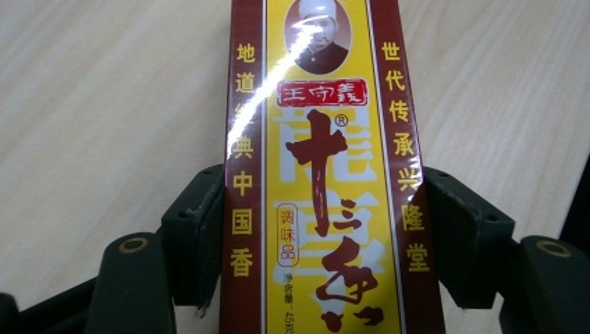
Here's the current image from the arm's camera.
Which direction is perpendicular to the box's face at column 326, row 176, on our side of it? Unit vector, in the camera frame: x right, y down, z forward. (0.00, -0.30, -0.95)
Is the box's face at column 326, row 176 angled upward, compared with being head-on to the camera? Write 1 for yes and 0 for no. 1
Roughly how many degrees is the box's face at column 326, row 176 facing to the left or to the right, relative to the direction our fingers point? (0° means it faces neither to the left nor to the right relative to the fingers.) 0 degrees.
